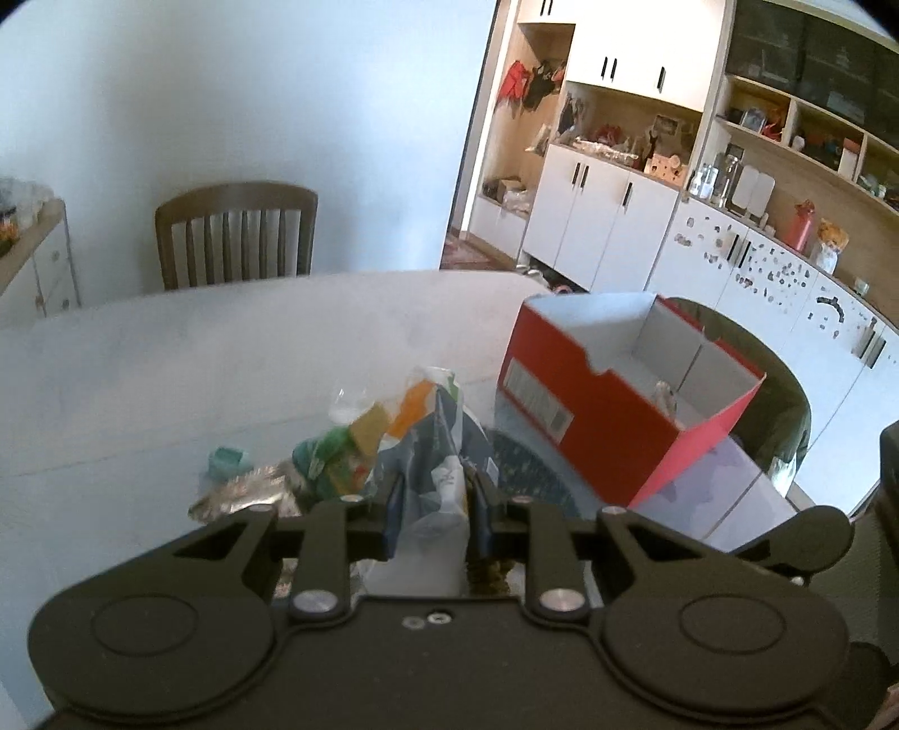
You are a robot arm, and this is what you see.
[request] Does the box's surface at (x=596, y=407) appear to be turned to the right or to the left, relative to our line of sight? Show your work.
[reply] Normal (right, down, forward): x=-0.84, y=0.16, z=-0.52
Result: To the left.
